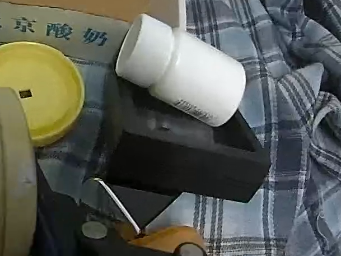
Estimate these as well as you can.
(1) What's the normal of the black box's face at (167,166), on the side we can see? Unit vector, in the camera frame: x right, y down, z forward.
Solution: [0.21, 0.50, -0.84]
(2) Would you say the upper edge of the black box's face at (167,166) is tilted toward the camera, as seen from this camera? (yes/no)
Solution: Yes.
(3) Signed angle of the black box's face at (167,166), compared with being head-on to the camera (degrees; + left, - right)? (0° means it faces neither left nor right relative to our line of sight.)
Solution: -13
